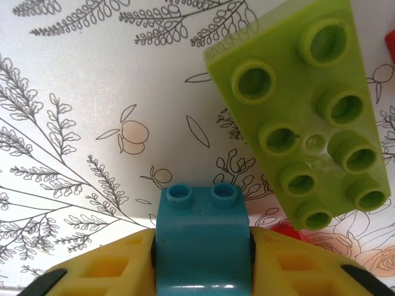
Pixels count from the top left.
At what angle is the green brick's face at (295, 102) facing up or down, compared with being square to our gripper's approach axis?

5 degrees down

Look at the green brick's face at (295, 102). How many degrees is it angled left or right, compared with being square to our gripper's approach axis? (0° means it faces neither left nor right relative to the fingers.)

1 degree right

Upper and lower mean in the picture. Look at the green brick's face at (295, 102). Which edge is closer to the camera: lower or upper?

the upper edge

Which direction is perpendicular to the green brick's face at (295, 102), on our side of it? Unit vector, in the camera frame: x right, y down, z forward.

x=0.02, y=0.49, z=-0.87

